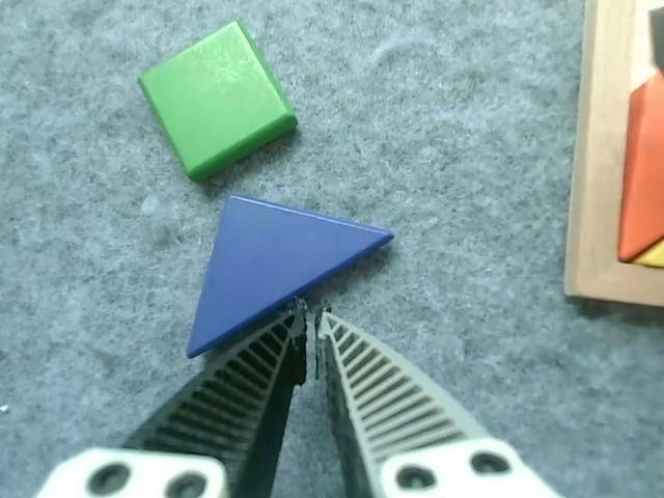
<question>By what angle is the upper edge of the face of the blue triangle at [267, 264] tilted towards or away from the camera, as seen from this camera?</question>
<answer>Away from the camera by 4°.</answer>
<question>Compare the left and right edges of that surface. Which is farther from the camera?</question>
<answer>The left edge.</answer>
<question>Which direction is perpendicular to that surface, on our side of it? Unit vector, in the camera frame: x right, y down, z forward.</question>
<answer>(-0.09, -0.11, -0.99)</answer>
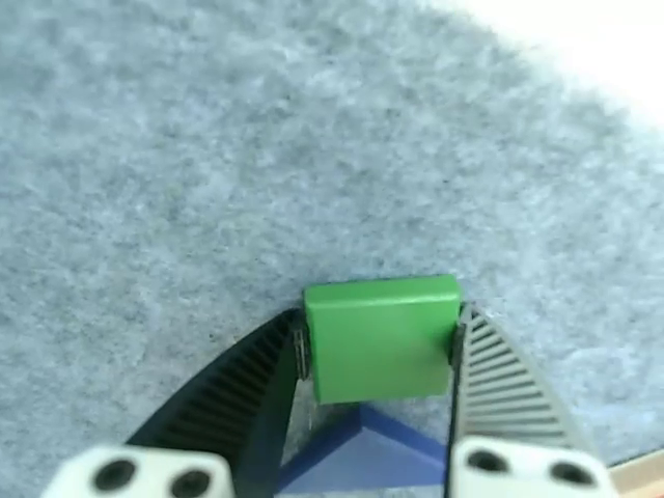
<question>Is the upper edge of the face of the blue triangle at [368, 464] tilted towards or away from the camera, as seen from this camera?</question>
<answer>Towards the camera.</answer>
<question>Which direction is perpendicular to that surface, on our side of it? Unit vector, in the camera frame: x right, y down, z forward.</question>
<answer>(0.00, 0.58, -0.81)</answer>
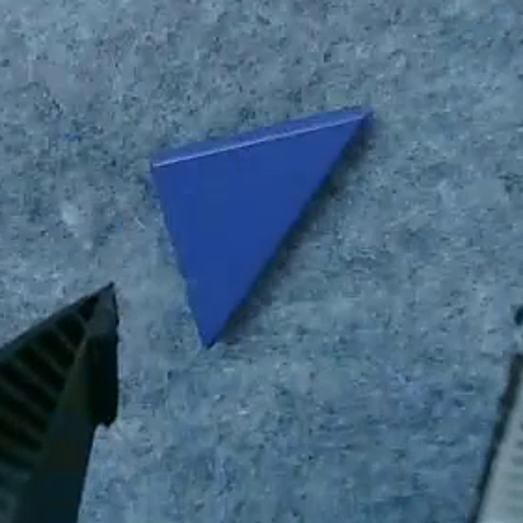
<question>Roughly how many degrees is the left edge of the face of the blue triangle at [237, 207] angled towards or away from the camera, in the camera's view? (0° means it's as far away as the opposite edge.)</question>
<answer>Away from the camera by 1°.</answer>
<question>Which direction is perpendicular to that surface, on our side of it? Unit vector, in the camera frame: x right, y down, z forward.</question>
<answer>(0.00, 0.36, -0.93)</answer>
